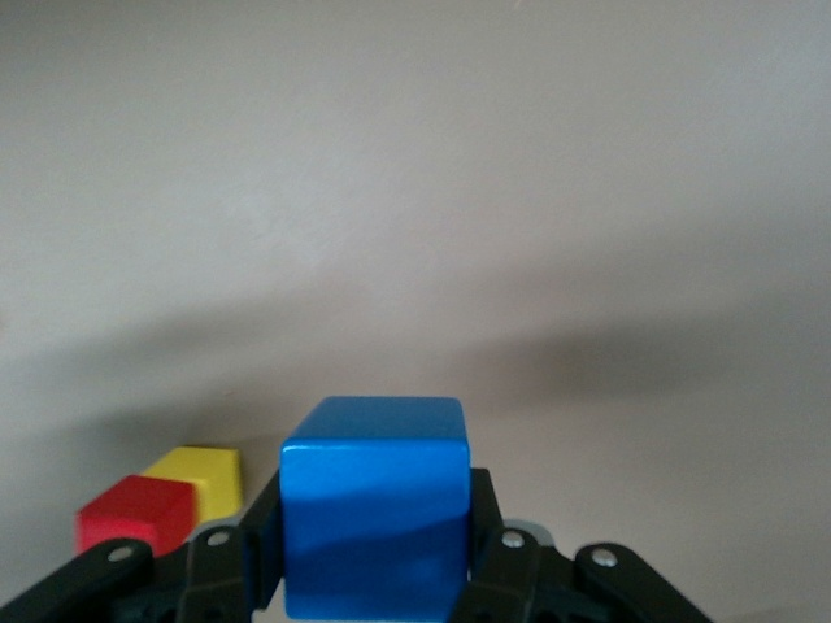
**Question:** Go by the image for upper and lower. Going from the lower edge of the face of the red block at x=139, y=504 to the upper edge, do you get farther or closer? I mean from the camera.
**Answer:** Farther

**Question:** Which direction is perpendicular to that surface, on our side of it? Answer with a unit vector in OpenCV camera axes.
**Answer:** [0.11, -0.98, -0.18]

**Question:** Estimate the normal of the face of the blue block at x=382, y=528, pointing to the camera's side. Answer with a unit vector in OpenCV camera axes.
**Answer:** [-0.06, 0.02, -1.00]

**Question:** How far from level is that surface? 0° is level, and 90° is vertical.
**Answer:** 9°

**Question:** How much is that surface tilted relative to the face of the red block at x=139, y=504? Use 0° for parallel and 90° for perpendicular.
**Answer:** 82°

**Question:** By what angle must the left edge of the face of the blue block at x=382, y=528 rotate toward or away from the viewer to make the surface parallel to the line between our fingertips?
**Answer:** Turn it 3° toward the viewer

